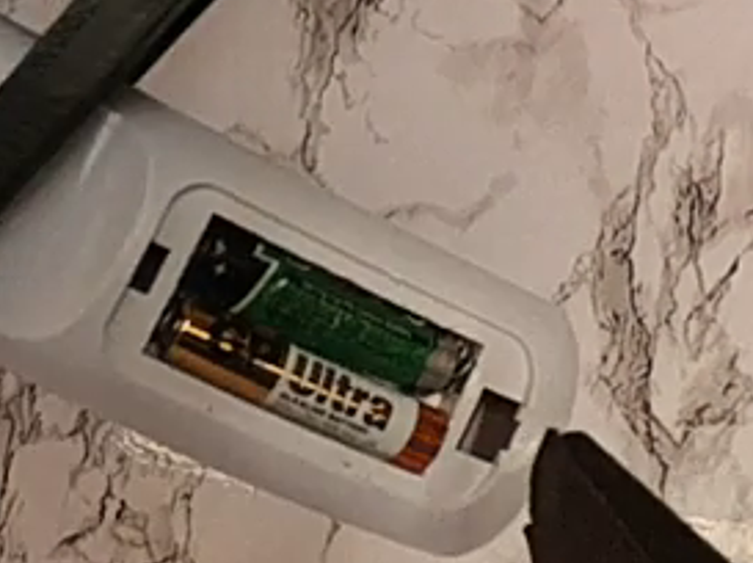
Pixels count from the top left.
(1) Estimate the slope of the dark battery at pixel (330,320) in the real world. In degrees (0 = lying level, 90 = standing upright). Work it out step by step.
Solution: Ends: right (466,379); left (196,257)
Axis, left to right (right, down, forward): x=0.86, y=0.40, z=0.33
Up: x=-0.22, y=-0.28, z=-0.93
Result: 37 degrees
